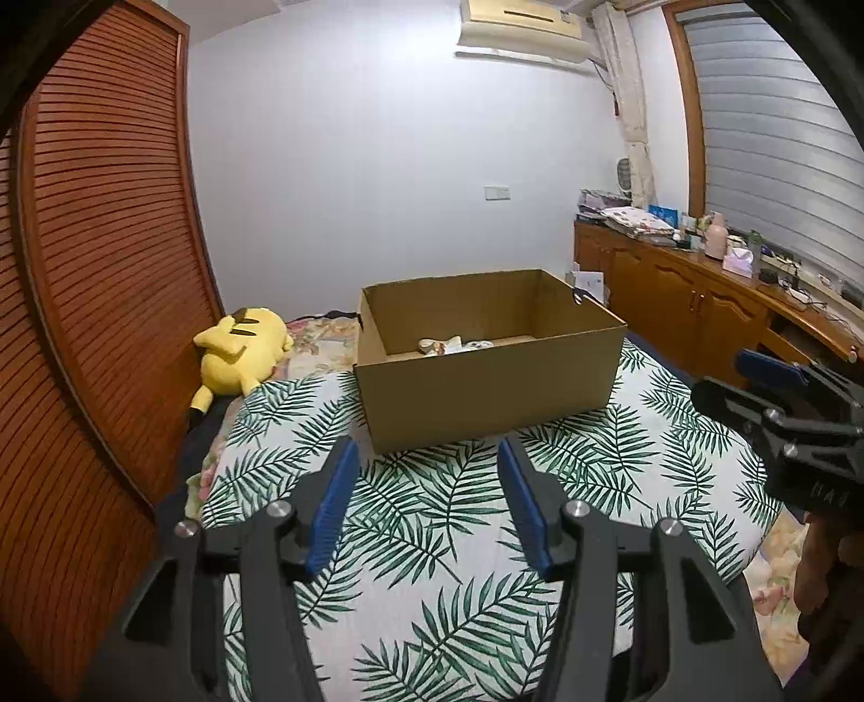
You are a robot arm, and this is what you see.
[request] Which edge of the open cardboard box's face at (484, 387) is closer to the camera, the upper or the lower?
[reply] upper
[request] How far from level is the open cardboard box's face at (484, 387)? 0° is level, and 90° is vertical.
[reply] 87°
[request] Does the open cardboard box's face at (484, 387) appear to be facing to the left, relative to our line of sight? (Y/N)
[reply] N
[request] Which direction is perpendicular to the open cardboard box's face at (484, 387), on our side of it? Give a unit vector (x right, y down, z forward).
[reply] (0.18, 0.52, -0.83)
